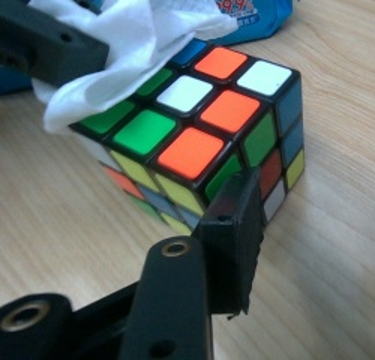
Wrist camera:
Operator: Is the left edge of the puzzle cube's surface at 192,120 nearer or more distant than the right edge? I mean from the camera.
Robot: More distant.
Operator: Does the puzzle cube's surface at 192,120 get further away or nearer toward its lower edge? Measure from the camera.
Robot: Nearer.
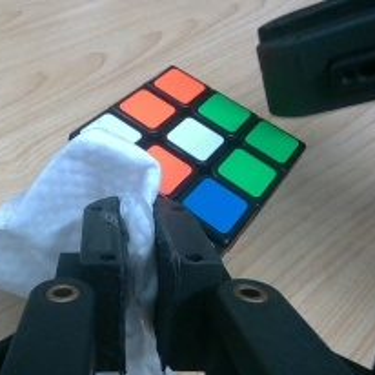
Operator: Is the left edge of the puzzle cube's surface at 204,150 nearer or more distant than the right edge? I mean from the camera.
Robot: Nearer.
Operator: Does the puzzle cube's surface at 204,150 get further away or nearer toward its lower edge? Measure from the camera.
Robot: Nearer.
